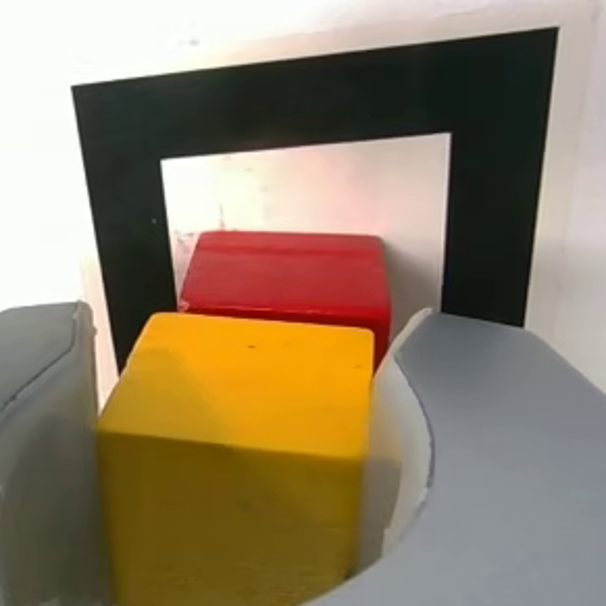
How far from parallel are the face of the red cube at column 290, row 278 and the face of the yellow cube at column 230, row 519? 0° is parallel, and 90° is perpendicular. 84 deg
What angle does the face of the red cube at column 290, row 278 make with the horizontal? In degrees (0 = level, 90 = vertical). 89 deg
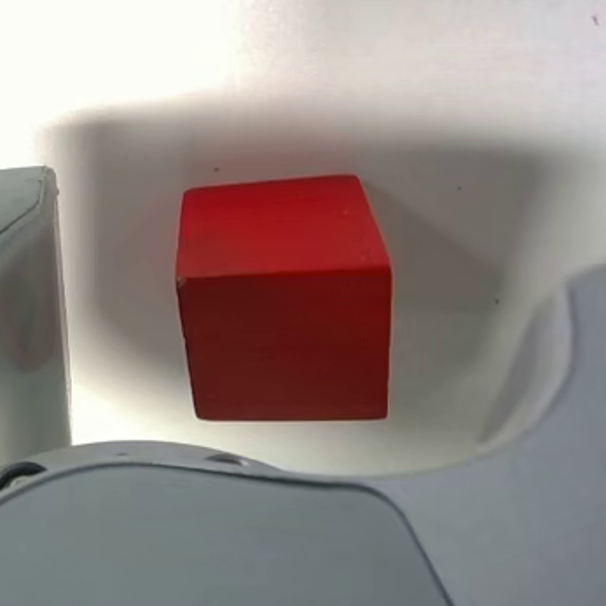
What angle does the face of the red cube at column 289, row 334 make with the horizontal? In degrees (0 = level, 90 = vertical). 3 deg
